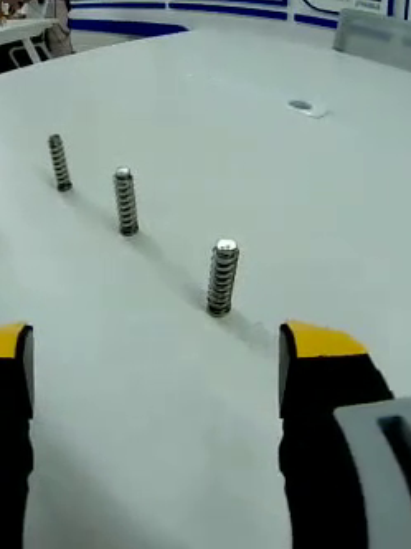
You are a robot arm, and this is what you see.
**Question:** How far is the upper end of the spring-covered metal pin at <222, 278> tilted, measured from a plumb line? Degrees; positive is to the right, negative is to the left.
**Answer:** 0

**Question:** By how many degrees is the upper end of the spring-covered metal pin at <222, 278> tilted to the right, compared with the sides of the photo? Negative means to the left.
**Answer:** 8

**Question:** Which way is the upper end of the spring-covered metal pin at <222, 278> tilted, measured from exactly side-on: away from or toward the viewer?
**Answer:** Toward

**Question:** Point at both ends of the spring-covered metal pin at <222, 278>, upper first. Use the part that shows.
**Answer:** <227, 239> and <216, 316>

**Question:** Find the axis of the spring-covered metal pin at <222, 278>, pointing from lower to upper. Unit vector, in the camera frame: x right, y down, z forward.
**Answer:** x=0.06, y=-0.69, z=-0.72

